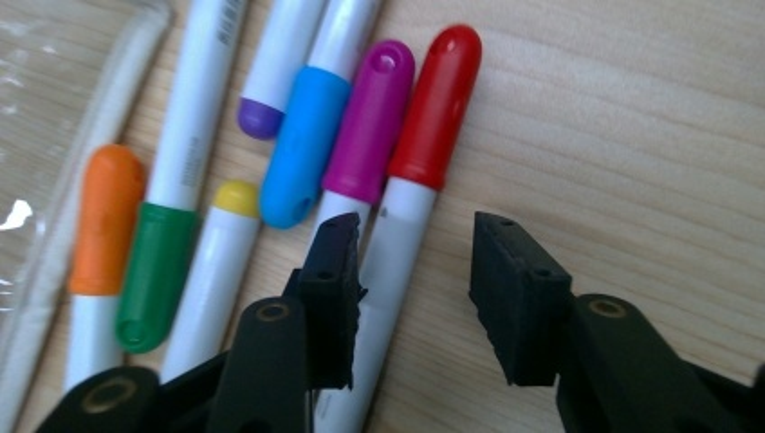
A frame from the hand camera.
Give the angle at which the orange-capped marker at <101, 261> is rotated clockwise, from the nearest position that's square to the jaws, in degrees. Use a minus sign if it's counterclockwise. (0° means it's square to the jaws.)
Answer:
7
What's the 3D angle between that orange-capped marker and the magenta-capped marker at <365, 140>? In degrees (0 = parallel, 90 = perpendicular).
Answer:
10 degrees
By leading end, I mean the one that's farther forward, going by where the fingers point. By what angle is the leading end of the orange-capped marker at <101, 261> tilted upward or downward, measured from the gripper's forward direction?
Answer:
Upward by 71 degrees
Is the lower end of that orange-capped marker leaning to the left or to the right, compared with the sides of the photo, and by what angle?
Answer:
To the left by 8 degrees
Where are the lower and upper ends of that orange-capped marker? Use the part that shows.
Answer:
<84, 388> and <116, 145>
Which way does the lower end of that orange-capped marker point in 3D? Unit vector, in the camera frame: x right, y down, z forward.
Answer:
x=-0.12, y=0.99, z=-0.01
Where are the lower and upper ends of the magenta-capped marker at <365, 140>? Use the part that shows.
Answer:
<337, 232> and <396, 40>
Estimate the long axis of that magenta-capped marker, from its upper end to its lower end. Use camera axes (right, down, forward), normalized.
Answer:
x=-0.30, y=0.95, z=0.03
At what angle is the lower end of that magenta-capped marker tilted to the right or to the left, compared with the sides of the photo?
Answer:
To the left by 17 degrees
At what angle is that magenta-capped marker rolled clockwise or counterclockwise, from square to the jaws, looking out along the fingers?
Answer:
Clockwise by 18 degrees
